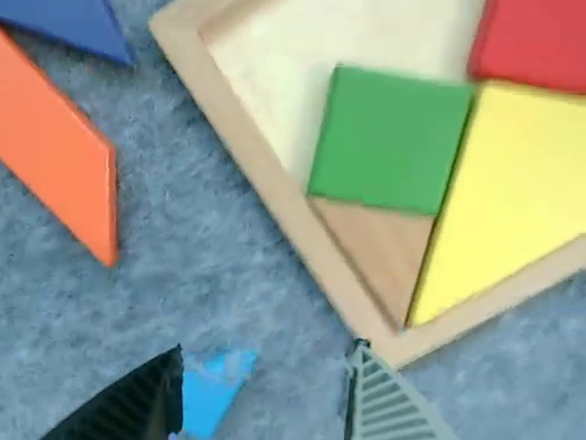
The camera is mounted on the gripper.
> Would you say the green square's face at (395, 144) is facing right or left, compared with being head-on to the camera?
right
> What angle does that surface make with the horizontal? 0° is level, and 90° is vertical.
1 degree
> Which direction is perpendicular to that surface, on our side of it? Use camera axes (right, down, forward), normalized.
[0.09, 0.12, -0.99]
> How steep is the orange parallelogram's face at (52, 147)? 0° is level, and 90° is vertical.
2 degrees
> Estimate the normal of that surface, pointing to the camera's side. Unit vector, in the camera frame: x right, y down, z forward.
[0.05, 0.13, -0.99]
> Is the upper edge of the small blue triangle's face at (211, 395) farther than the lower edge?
no
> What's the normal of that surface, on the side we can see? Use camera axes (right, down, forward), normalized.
[0.13, 0.13, -0.98]
